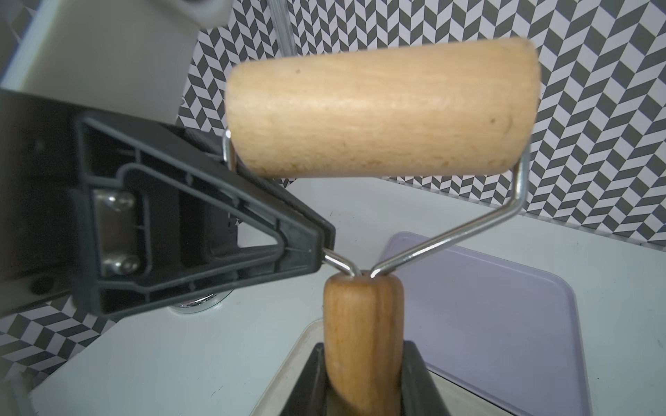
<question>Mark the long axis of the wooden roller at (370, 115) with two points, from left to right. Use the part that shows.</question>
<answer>(228, 125) and (537, 104)</answer>
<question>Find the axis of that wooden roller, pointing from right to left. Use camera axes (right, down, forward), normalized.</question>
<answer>x=-0.98, y=0.00, z=0.21</answer>
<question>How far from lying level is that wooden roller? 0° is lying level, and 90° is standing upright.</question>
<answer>1°</answer>
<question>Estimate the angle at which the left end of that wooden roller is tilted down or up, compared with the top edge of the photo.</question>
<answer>4° down</answer>
